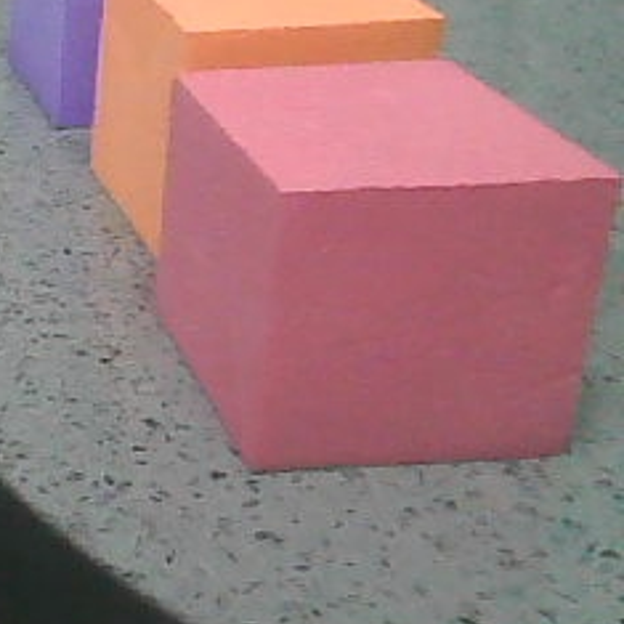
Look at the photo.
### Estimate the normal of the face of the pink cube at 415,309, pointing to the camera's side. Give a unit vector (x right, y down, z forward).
[0.36, 0.48, -0.80]

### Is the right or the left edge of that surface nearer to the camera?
The left edge

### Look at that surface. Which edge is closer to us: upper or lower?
The upper edge

